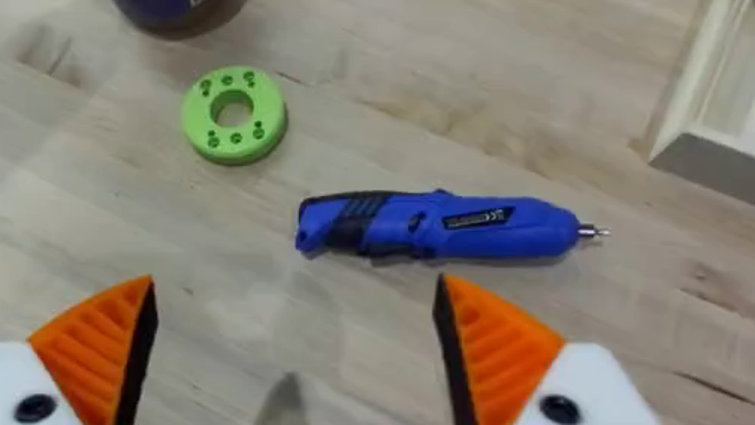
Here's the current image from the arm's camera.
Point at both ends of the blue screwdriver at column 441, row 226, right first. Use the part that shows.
column 608, row 235 and column 297, row 219
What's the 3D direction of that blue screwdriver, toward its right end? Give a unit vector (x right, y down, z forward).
x=1.00, y=0.05, z=0.00
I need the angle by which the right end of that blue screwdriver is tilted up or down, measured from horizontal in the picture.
Down by 3°.
